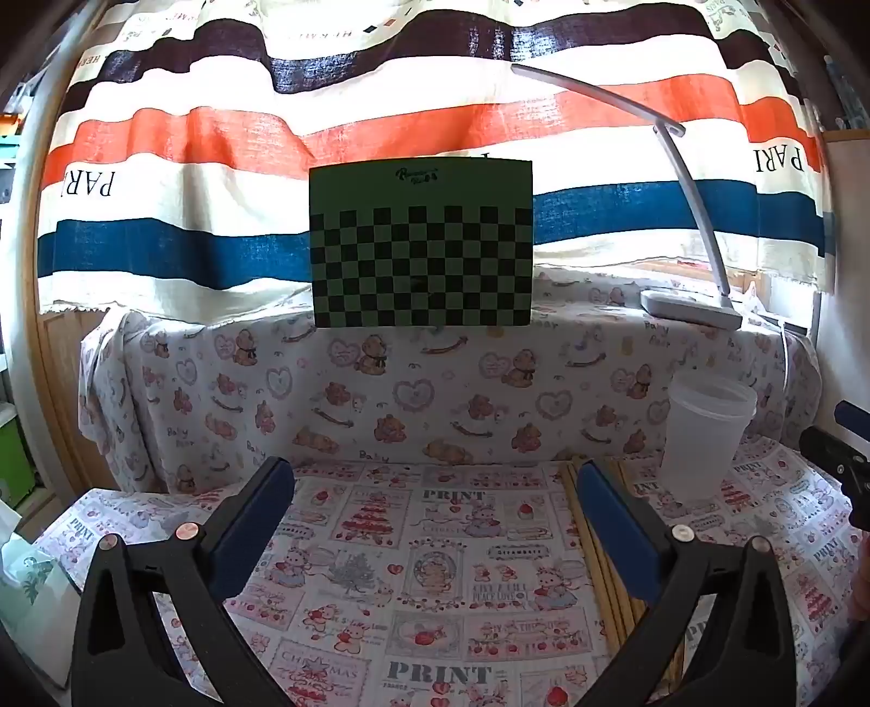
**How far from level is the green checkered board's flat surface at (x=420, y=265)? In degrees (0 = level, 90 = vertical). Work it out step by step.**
Normal (right, down, forward): [-0.01, 0.32, -0.95]
Up: [-0.01, -0.97, -0.26]
Result: 86 deg

